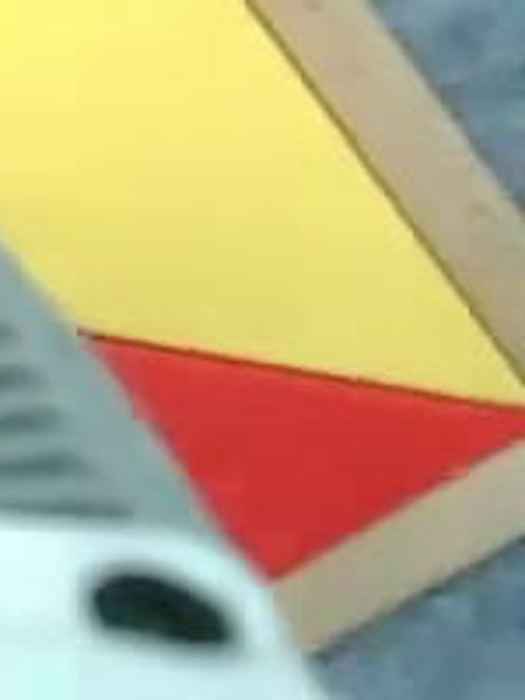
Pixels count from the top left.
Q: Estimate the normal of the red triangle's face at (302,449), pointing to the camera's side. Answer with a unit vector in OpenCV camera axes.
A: x=0.35, y=0.42, z=-0.84
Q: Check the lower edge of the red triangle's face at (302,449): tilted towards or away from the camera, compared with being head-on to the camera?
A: Away.
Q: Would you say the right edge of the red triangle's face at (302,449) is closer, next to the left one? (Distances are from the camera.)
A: Nope.
